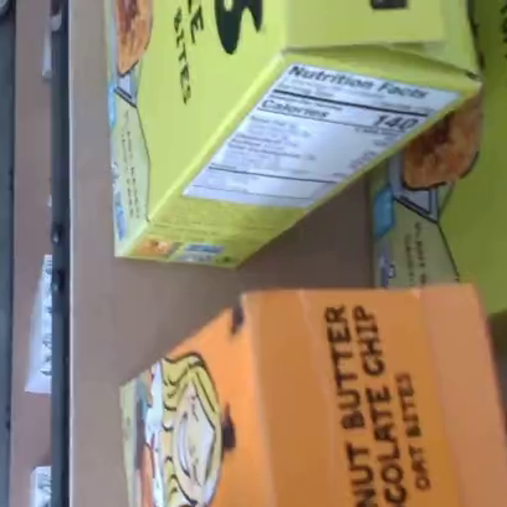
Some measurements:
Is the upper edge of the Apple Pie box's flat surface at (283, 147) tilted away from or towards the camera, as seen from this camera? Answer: Towards the camera.
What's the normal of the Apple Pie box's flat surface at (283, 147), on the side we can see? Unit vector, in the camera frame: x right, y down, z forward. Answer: x=0.02, y=0.95, z=-0.30
